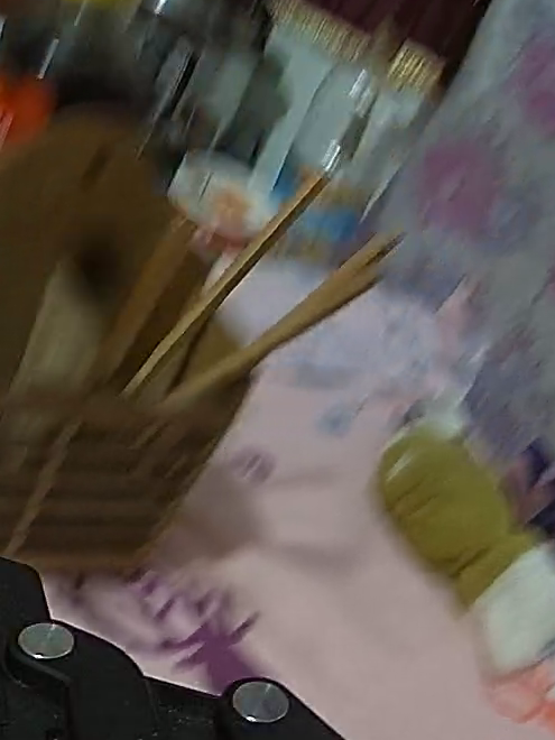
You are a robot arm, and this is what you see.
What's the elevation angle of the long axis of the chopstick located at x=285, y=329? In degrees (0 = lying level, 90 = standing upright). 66 degrees.
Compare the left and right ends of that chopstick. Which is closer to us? The right end.
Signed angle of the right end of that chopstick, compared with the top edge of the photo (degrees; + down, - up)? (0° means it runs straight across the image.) -36
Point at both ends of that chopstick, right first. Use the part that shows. x=400, y=243 and x=166, y=411
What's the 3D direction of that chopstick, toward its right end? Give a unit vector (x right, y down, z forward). (0.79, -0.51, -0.34)
